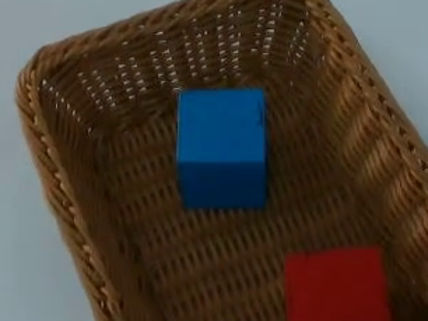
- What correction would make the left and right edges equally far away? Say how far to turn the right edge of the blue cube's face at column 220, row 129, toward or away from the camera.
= Turn it away from the camera by 3°.
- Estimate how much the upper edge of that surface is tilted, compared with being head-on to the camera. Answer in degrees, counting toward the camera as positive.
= -36
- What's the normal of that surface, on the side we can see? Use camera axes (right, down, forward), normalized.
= (-0.05, -0.55, -0.83)
